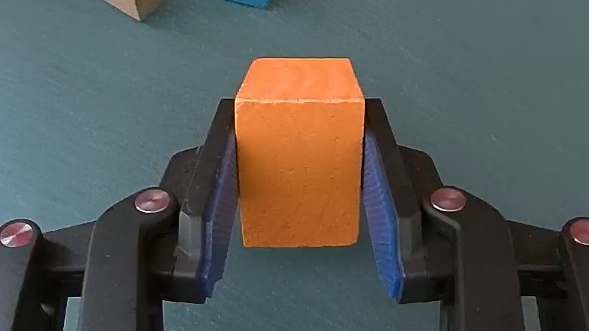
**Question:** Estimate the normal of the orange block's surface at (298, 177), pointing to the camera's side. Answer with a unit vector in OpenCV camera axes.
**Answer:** [-0.03, 0.46, -0.89]

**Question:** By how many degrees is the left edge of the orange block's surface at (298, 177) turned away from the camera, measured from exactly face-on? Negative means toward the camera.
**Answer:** 1

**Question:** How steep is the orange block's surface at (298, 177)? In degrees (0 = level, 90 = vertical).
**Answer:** 50 deg

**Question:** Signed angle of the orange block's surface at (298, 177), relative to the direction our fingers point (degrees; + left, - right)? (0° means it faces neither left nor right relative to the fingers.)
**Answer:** 1

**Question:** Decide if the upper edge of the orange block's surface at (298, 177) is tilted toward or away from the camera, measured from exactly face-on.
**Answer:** toward

